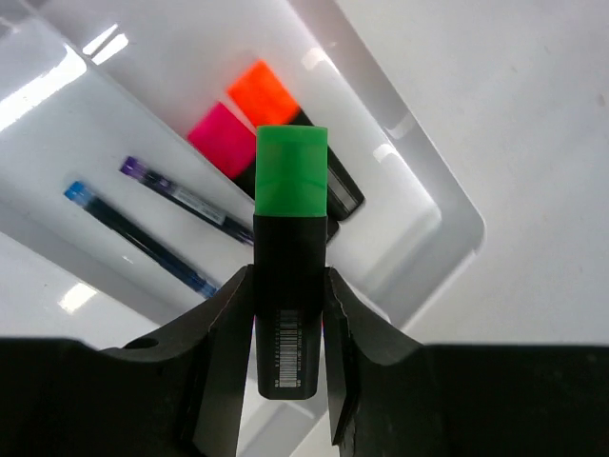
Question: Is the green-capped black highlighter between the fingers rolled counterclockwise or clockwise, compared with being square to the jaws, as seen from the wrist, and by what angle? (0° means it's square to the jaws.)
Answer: CW by 2 degrees

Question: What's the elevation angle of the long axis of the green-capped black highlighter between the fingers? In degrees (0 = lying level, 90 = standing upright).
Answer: 3 degrees

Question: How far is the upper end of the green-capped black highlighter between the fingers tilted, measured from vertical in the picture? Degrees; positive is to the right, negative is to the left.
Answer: 1

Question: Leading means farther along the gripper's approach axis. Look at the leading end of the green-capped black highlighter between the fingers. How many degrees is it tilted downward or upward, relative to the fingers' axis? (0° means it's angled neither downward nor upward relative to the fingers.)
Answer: Up by 50 degrees

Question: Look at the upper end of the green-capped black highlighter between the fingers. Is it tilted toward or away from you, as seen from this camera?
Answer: Toward

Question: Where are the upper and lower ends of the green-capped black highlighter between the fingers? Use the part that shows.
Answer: (292,126) and (285,399)

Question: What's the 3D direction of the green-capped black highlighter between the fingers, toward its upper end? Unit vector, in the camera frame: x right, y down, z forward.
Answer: [0.03, -0.98, -0.18]

